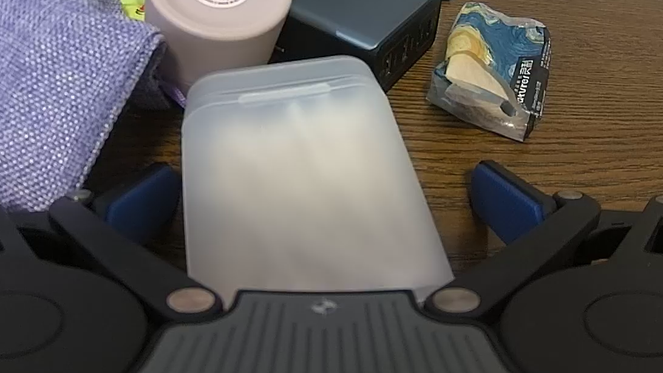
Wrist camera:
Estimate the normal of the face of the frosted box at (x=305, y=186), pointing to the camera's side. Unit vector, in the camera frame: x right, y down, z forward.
x=-0.04, y=-0.52, z=-0.85

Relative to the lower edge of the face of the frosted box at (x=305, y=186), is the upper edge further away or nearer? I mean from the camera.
further away

